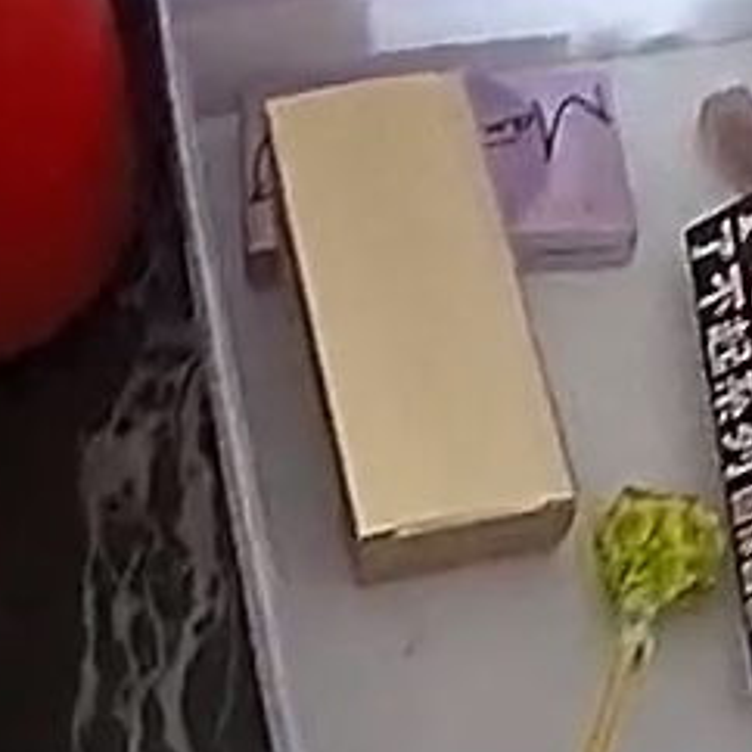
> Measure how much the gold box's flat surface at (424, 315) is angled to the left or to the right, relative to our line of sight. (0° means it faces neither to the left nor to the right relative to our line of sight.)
4° to the right
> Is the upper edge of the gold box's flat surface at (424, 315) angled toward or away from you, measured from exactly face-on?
away from me
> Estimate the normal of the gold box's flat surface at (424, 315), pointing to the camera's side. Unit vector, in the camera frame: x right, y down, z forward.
[0.05, -0.37, -0.93]
